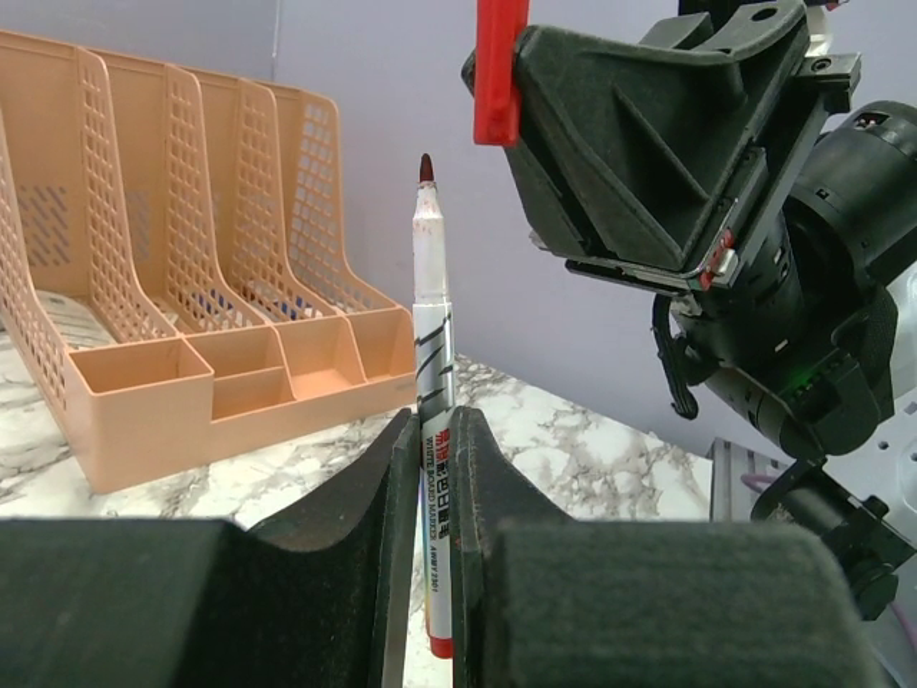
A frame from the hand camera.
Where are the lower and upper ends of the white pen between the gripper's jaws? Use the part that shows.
(439, 657) and (430, 154)

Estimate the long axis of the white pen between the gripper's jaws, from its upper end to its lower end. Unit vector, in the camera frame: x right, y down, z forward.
[0.01, 1.00, 0.10]

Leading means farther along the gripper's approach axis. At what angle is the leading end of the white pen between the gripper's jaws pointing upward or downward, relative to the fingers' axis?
Upward by 46°.

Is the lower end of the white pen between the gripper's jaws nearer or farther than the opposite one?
Farther.

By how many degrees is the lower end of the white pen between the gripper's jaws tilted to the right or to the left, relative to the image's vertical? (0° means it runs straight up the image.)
To the right by 1°.

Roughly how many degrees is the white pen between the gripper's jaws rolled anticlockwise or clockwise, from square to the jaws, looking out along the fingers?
Anticlockwise by 1°.

